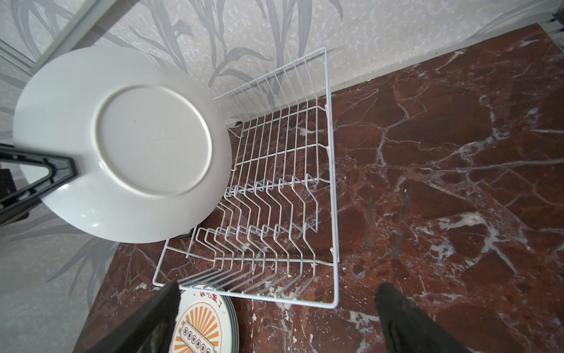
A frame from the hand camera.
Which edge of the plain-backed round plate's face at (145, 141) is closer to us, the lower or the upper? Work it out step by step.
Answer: Normal (right, down, forward): x=0.63, y=-0.14, z=-0.77
Result: lower
